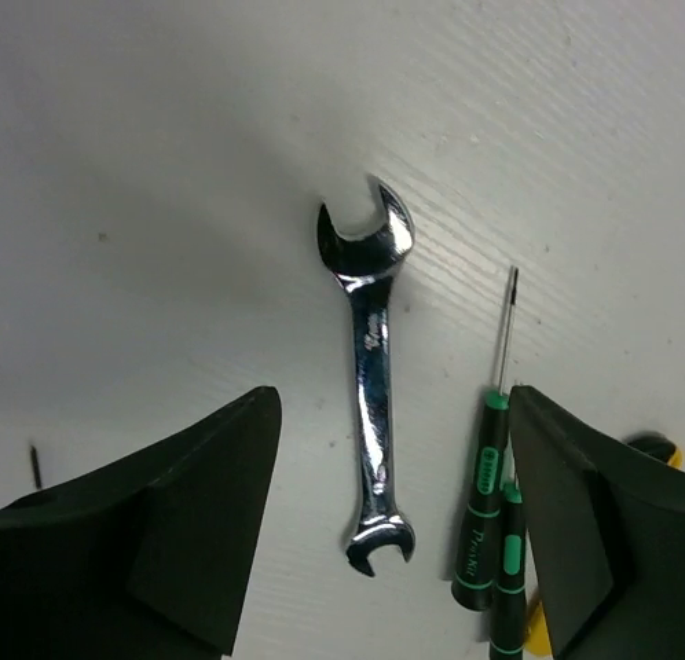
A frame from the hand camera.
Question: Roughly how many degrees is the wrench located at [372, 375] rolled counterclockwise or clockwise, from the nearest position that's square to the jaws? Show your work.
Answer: Ends: upper [361, 182]; lower [384, 576]
Axis, lower to upper (right, down, forward): [-0.07, -0.93, -0.37]
Fingers: [0.08, -0.77, 0.64]
Result: 1° counterclockwise

